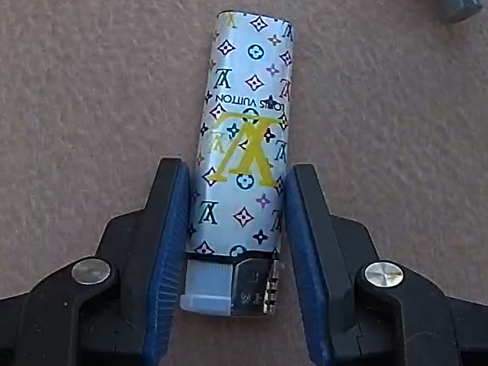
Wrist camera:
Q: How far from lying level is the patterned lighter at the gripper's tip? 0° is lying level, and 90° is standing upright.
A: 0°
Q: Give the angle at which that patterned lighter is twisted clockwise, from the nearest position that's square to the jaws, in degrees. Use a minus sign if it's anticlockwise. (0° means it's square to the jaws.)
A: 8
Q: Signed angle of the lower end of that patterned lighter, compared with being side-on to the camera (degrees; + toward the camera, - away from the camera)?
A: 15
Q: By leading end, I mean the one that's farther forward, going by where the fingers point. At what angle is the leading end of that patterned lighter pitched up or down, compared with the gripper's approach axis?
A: up by 47°
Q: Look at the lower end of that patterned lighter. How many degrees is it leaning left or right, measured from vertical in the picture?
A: left by 6°
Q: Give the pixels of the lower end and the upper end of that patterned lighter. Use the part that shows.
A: (226,317) and (259,13)
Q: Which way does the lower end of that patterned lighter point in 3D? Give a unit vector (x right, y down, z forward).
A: x=-0.10, y=0.97, z=-0.20
